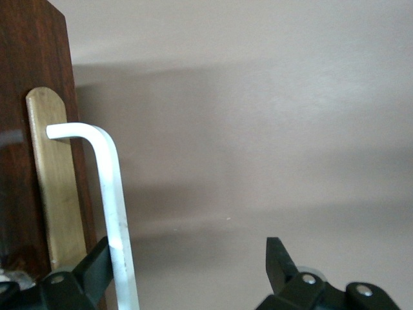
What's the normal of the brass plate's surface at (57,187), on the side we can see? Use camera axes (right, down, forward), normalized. [0.94, -0.17, -0.28]
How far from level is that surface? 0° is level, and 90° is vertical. 79 degrees.
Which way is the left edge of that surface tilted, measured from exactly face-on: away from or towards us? Towards.
